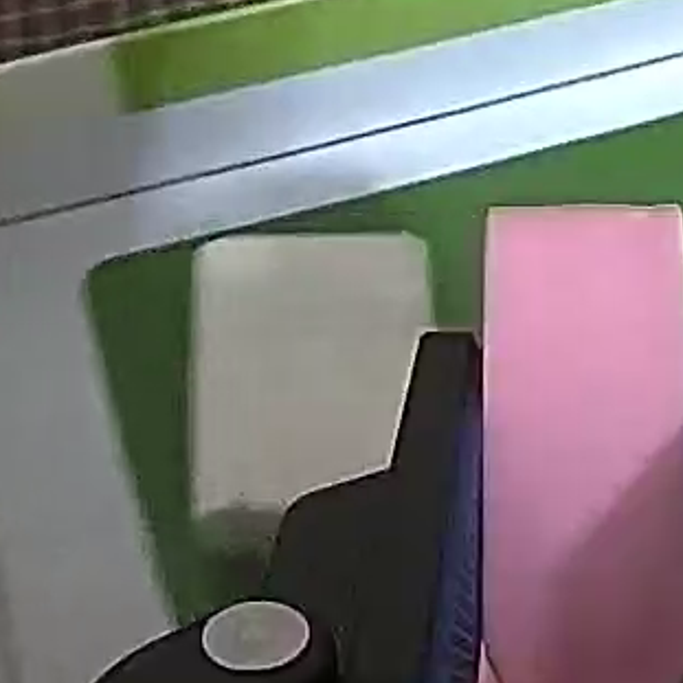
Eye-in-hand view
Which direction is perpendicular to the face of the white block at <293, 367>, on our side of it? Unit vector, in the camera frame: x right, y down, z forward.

x=0.01, y=-0.47, z=-0.89

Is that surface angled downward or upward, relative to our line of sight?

Up

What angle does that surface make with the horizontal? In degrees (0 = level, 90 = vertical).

1°

